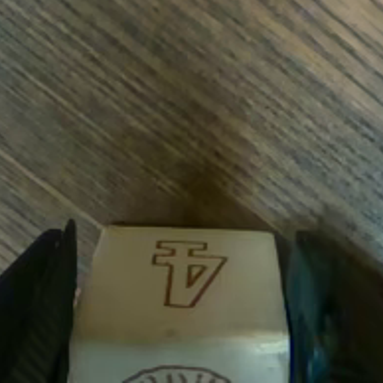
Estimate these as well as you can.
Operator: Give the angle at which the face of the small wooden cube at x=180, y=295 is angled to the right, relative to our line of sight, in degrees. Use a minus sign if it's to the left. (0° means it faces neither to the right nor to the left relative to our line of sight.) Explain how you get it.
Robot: Normal (right, down, forward): x=0.00, y=-0.90, z=-0.43
Result: -1
